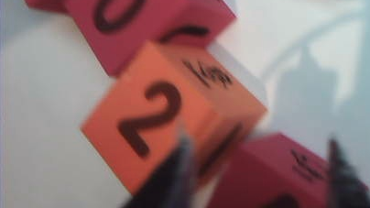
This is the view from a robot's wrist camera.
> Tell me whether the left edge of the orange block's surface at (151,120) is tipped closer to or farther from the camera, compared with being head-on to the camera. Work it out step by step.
Normal (right, down, forward): x=-0.53, y=0.01, z=-0.85
Result: farther
